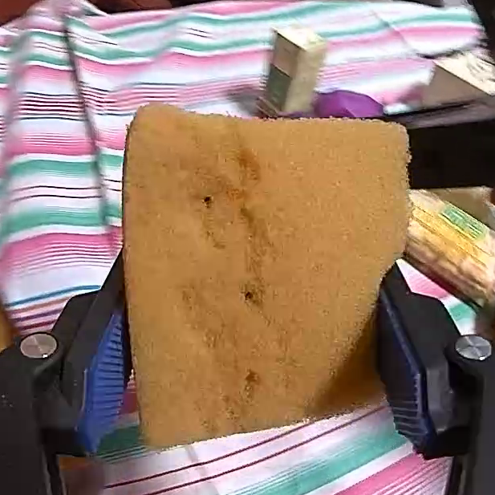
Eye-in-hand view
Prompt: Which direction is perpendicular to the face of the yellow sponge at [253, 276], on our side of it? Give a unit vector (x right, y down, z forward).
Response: [0.12, -0.06, -0.99]

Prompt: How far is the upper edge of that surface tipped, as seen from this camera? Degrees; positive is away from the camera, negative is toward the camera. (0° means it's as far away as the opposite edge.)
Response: 0

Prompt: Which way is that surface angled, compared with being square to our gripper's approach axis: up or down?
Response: up

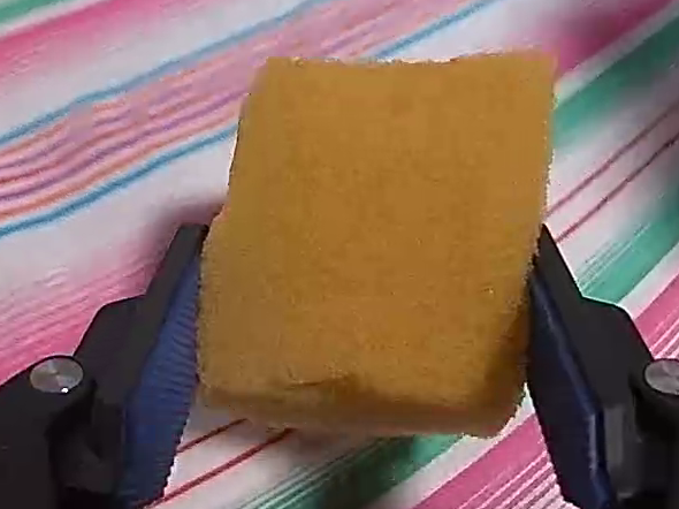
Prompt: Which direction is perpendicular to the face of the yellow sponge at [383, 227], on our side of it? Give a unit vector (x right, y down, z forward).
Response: [-0.14, -0.31, -0.94]

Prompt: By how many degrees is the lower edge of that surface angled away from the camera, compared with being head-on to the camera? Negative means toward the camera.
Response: -20

